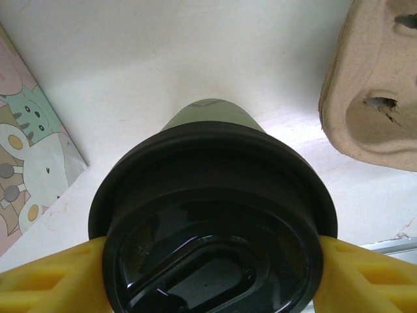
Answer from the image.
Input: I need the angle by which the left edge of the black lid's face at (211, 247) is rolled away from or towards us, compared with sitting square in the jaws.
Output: Towards by 1°.
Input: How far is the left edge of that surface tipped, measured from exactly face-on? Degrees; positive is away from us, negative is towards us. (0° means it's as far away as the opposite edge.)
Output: -2
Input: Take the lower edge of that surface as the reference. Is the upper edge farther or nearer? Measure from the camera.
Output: Nearer.
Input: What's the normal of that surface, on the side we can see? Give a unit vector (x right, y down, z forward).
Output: [0.01, 0.37, -0.93]
